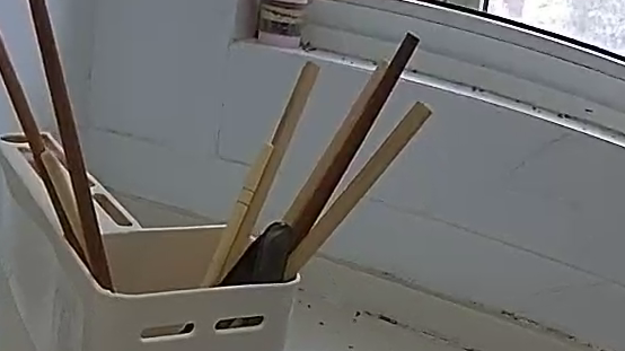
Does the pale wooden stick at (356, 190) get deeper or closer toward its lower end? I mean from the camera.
Deeper

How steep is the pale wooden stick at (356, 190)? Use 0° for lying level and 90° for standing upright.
63 deg

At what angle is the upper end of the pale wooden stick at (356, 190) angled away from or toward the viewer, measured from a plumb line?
Toward by 1 deg

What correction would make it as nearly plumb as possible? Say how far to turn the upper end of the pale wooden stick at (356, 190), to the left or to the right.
Turn it left by 27 deg

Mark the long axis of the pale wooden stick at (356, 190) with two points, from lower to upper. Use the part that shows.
(285, 273) and (426, 105)

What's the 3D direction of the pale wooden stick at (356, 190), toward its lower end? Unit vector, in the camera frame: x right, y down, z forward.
[-0.61, 0.75, 0.27]

